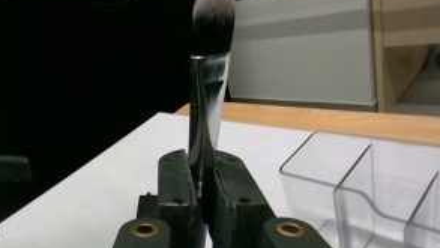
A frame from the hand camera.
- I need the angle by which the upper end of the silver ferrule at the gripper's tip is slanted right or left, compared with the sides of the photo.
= 5° right.
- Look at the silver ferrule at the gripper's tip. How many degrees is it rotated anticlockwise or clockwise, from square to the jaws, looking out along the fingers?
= 1° clockwise.
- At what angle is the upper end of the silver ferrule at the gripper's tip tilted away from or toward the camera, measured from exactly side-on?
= 23° toward.
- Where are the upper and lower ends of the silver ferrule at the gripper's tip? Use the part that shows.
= 211,52 and 199,196
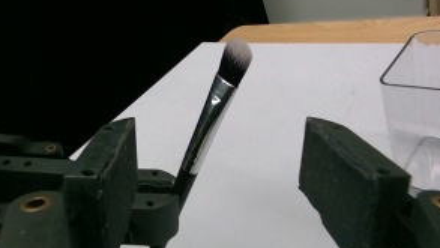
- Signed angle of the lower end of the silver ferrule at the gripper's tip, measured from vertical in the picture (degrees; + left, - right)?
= 23
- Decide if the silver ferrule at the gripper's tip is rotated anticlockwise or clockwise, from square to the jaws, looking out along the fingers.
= Clockwise.
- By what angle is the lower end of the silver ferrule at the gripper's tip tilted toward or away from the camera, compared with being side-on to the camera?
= 30° away.
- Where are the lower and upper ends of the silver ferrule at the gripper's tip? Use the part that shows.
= 187,171 and 227,79
